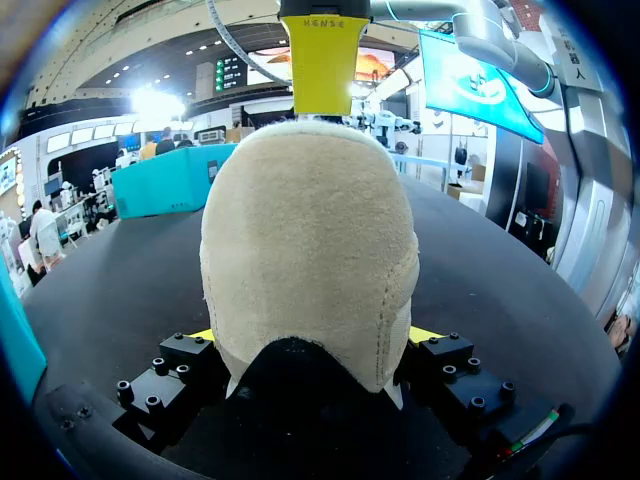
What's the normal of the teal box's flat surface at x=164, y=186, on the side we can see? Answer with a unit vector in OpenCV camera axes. [0.00, 0.46, -0.89]
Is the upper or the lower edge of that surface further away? The lower edge
